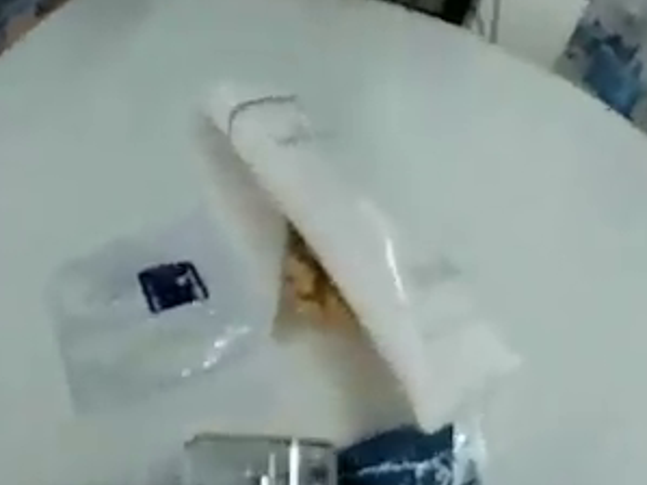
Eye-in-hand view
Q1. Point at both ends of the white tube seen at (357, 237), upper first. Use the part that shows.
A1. (216, 91) and (479, 401)

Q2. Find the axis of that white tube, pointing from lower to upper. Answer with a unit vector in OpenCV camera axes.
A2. [-0.56, -0.70, 0.43]

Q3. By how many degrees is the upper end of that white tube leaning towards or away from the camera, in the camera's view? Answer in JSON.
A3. {"direction": "away", "degrees": 29}

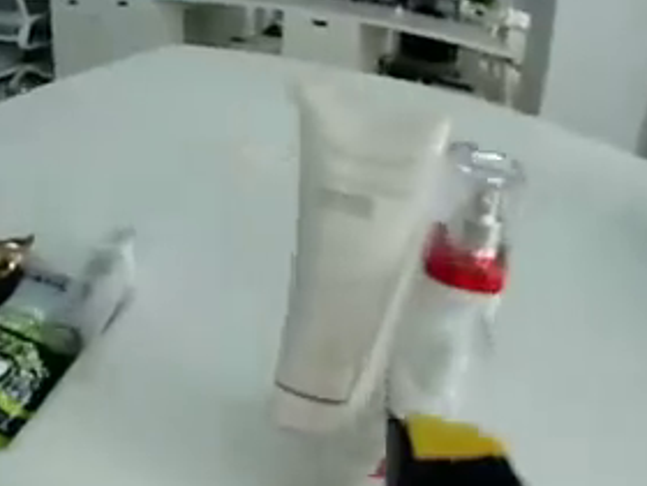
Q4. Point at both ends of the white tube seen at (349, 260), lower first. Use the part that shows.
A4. (301, 429) and (379, 87)

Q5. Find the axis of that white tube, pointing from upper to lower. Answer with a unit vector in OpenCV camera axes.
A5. [-0.16, 0.87, 0.46]

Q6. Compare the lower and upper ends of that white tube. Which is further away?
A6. the lower end

